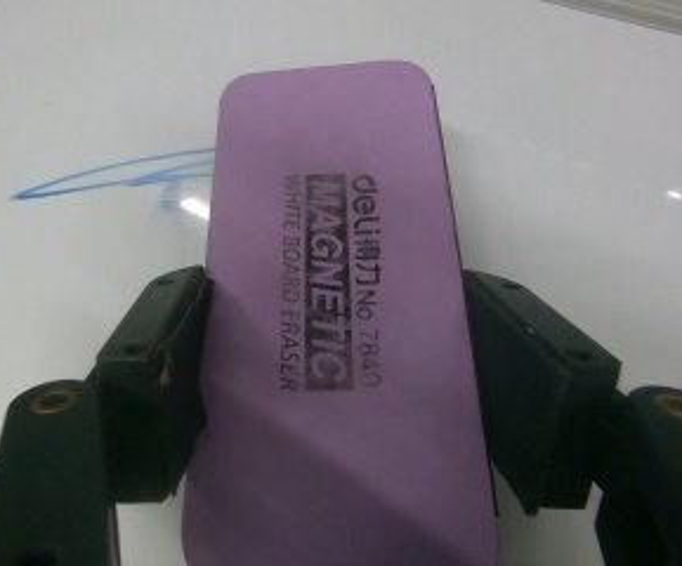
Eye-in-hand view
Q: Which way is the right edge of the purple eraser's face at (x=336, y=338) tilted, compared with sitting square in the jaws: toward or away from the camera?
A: Toward
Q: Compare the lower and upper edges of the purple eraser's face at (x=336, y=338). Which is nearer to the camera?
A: Lower
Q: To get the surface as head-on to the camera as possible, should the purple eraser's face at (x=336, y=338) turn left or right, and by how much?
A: Turn it 2 degrees right
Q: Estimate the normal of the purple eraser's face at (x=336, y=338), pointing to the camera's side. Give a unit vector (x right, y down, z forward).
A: (-0.02, -0.36, -0.93)
